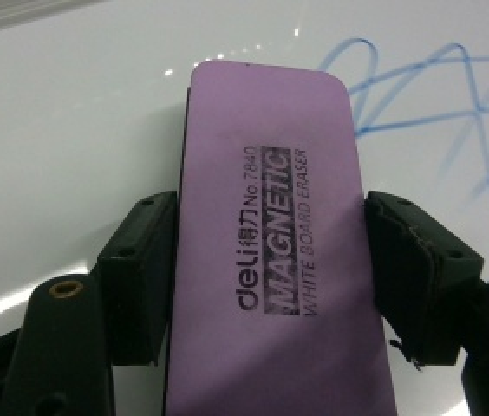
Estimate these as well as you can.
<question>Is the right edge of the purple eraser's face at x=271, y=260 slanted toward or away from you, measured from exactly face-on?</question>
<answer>away</answer>
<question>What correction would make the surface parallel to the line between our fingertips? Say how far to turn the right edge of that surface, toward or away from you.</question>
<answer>turn it toward me by 7 deg</answer>
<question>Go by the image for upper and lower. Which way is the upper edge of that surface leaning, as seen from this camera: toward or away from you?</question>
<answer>away</answer>
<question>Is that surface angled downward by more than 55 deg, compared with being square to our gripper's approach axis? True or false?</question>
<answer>false</answer>
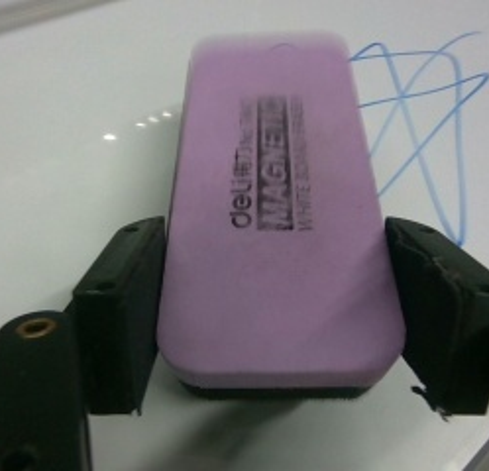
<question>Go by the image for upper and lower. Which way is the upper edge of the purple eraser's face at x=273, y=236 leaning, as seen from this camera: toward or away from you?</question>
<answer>away</answer>
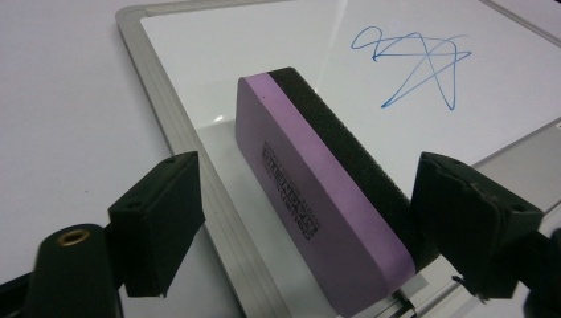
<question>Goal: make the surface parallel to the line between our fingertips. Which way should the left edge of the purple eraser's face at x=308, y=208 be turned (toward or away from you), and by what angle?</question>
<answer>turn it toward me by 57 deg</answer>
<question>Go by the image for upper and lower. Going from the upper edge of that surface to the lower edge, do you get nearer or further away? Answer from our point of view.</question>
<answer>further away</answer>
